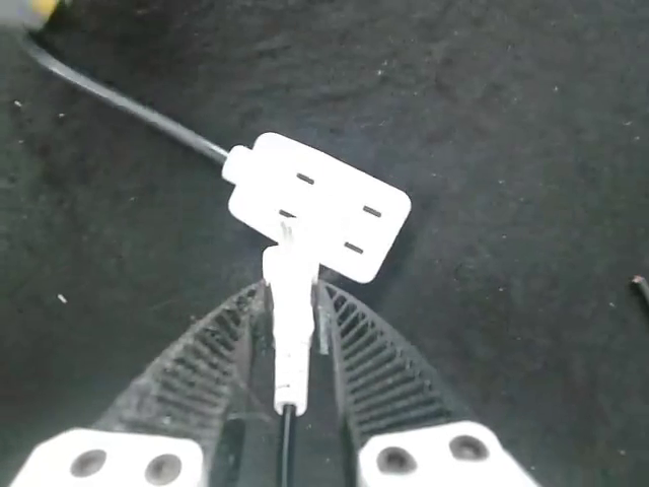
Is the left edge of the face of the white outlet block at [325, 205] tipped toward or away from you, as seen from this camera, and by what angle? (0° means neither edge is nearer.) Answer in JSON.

{"direction": "away", "degrees": 3}

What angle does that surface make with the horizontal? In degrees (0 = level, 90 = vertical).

4°

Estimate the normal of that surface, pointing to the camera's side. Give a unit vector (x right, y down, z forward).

[-0.05, 0.02, -1.00]

